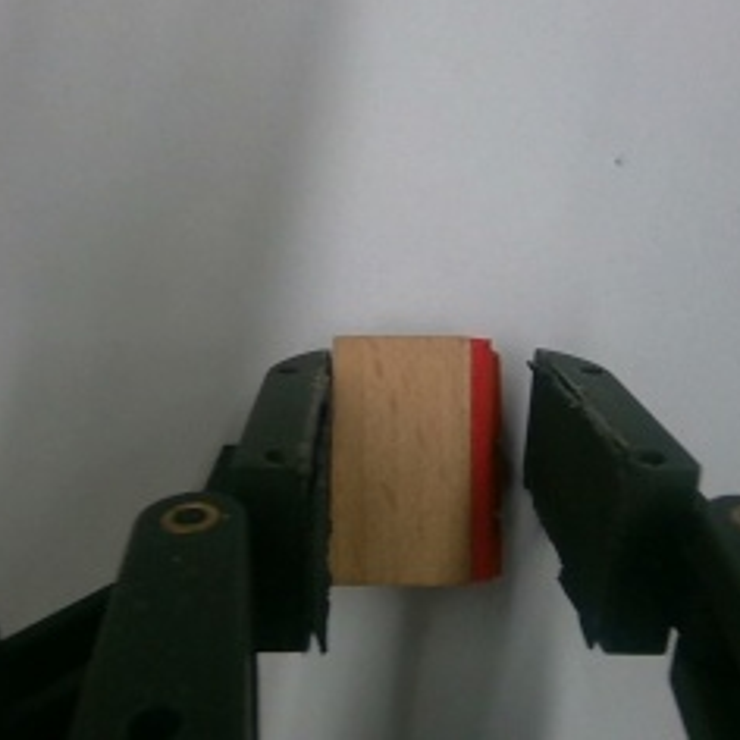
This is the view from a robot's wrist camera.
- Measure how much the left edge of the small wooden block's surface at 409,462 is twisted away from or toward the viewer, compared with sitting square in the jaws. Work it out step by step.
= Normal (right, down, forward): [-0.05, -0.11, -0.99]
Line between the fingertips: [1.00, 0.00, 0.00]
Result: away from the viewer by 3 degrees
